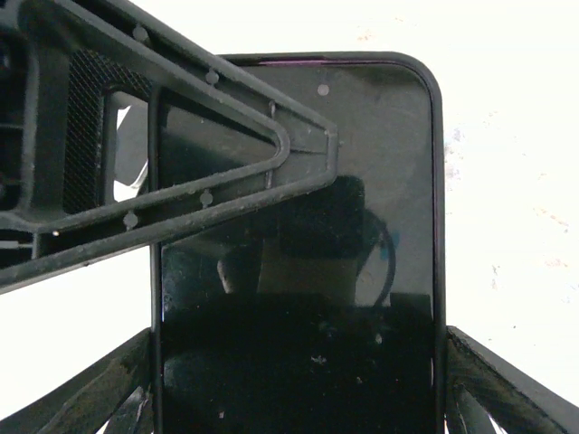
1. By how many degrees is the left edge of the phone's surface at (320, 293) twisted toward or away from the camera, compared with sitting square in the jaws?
1° away
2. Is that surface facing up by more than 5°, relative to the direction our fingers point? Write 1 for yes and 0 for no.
1
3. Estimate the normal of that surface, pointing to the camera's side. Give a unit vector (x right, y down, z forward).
x=-0.05, y=-0.06, z=-1.00
